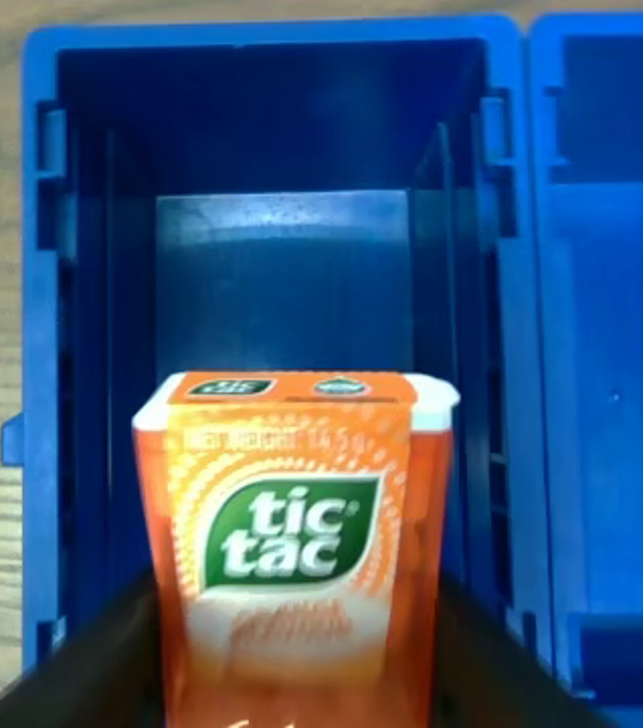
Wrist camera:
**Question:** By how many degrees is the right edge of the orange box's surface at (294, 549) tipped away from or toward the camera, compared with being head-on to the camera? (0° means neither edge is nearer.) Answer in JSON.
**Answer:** {"direction": "none", "degrees": 0}

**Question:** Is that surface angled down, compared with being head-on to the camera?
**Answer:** Yep.

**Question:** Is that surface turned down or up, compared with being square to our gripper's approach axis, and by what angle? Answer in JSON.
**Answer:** {"direction": "up", "degrees": 16}

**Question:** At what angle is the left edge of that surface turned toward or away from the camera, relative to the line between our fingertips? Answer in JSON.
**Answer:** {"direction": "toward", "degrees": 3}

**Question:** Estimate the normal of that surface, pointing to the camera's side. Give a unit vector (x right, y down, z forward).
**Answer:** [0.04, 0.17, -0.98]

